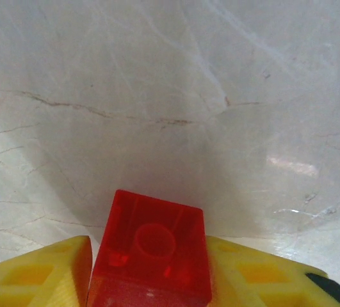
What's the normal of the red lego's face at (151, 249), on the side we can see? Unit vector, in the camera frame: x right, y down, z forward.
(0.22, -0.66, -0.71)
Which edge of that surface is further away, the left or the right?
the right edge
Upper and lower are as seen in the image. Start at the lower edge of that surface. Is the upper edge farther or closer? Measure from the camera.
farther
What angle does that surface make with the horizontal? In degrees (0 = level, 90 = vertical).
78°
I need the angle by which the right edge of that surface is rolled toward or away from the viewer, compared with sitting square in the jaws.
away from the viewer by 8°
